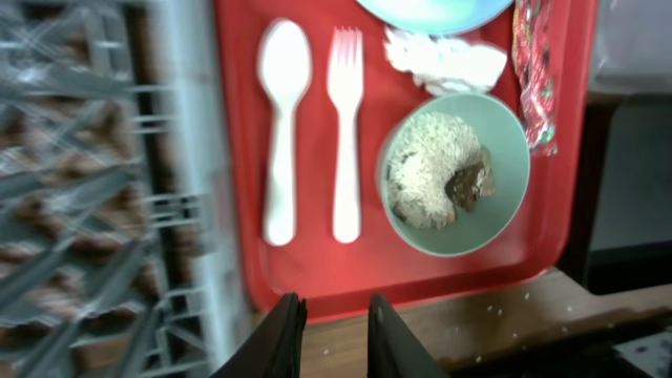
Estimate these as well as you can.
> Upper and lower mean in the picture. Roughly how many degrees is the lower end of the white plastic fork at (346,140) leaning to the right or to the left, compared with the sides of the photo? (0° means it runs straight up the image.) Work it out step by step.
Ends: lower (348,243); upper (345,29)
Result: right by 1°
